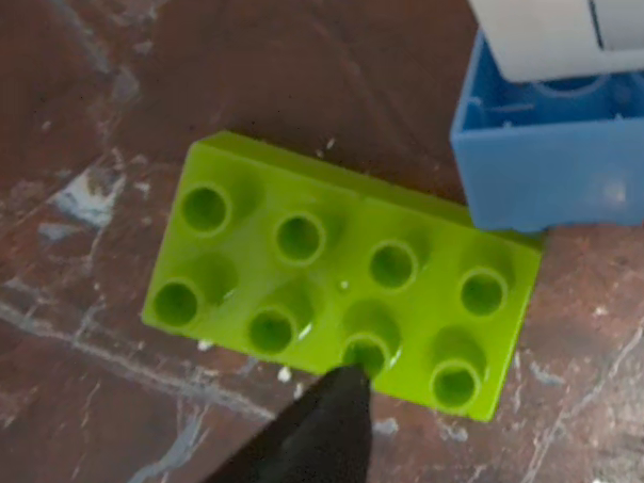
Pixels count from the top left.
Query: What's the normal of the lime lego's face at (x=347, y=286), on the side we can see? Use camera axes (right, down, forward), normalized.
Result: [-0.37, 0.30, -0.88]
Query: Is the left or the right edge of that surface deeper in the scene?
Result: left
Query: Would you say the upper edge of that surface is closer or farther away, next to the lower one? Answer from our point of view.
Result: closer
